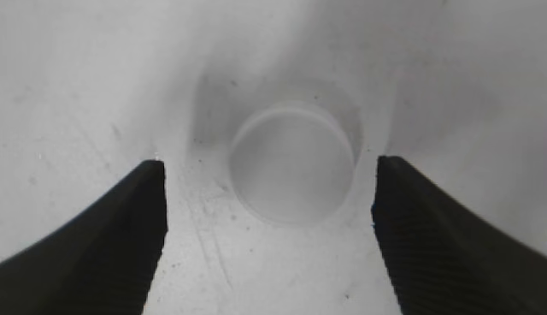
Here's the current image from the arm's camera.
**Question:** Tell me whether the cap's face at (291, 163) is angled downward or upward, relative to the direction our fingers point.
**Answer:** up

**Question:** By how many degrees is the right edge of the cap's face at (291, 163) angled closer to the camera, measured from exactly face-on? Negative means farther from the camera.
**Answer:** 3

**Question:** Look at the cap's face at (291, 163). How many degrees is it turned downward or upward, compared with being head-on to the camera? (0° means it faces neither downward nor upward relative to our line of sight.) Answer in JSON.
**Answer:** {"direction": "down", "degrees": 20}

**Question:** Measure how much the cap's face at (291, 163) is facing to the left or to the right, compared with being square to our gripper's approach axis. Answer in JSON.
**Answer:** {"direction": "left", "degrees": 7}

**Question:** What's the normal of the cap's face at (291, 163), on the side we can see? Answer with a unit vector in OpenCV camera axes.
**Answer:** (-0.09, 0.33, -0.94)

